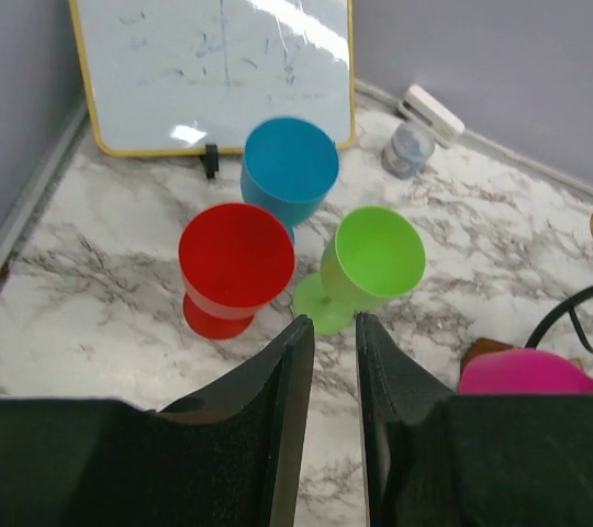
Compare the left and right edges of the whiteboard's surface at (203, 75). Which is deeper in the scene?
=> right
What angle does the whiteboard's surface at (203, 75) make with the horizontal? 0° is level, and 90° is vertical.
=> 33°
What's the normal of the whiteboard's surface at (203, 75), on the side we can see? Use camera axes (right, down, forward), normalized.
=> [0.34, 0.21, -0.92]
